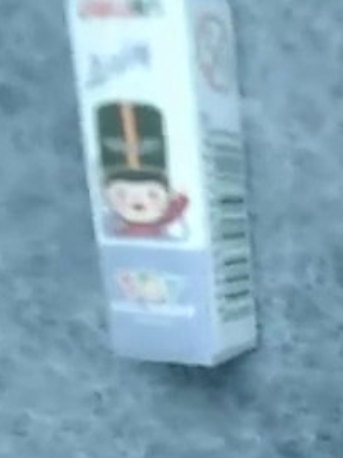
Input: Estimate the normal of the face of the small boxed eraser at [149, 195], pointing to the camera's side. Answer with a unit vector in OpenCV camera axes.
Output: (-0.45, 0.15, -0.88)
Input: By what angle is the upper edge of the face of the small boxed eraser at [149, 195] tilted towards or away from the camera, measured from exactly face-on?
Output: 7 degrees towards
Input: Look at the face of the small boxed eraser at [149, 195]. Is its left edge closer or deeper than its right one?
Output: deeper
